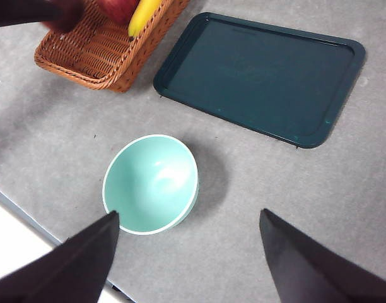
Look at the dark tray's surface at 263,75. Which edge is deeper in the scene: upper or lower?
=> The upper edge.
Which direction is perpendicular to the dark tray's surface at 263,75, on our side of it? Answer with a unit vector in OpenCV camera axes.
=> x=-0.29, y=-0.38, z=-0.88
